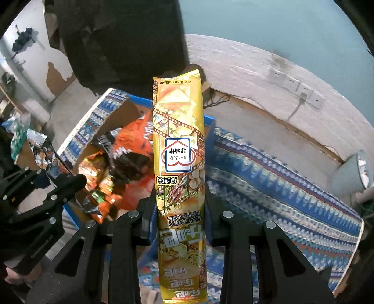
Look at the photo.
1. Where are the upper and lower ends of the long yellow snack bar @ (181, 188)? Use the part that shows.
(177, 70) and (185, 302)
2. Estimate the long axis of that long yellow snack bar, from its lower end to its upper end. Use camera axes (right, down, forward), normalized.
(-0.04, -0.98, 0.18)
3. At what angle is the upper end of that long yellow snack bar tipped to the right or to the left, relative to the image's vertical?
2° left.
